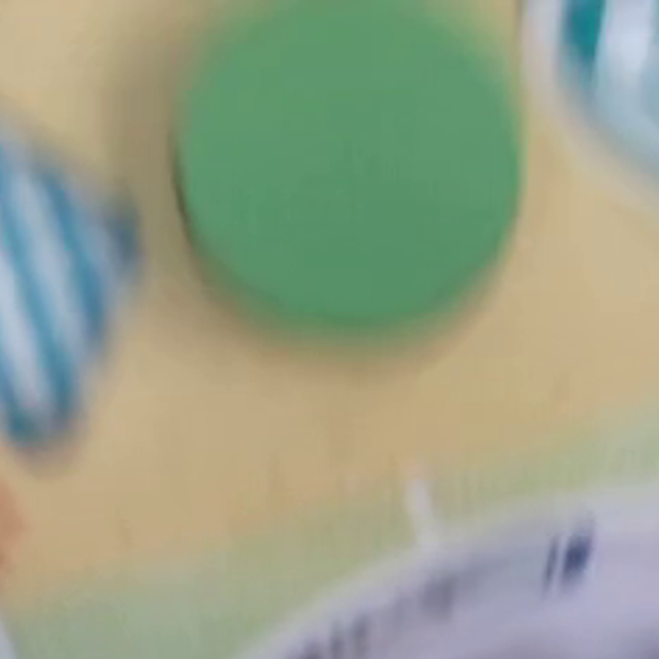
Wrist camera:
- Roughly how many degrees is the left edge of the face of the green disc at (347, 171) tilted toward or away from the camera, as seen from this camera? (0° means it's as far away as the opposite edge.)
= Toward by 2 degrees
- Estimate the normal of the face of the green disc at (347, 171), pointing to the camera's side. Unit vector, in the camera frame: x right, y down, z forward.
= (0.02, -0.03, -1.00)
